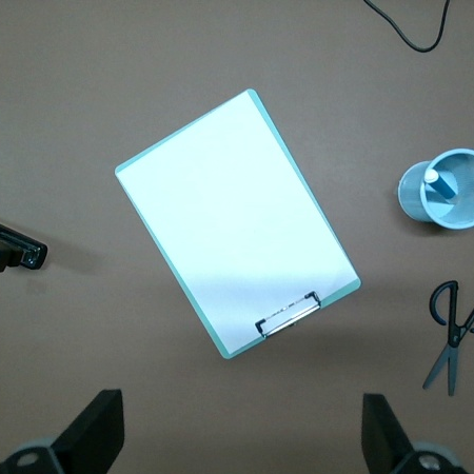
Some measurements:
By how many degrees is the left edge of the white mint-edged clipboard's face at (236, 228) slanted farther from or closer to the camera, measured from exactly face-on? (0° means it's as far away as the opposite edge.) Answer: farther from the camera by 7°
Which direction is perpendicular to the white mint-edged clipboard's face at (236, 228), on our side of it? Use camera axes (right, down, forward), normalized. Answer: [-0.12, 0.04, -0.99]
